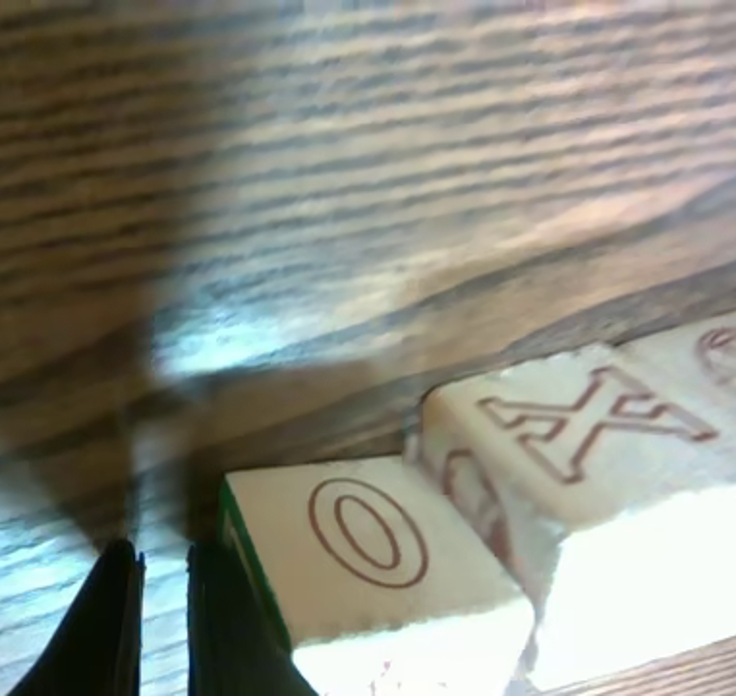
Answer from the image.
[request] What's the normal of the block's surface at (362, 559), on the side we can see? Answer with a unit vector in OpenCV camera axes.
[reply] [0.18, -0.86, -0.48]
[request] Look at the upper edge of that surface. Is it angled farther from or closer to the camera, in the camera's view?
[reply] Farther.
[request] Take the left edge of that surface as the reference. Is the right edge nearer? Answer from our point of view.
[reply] No.
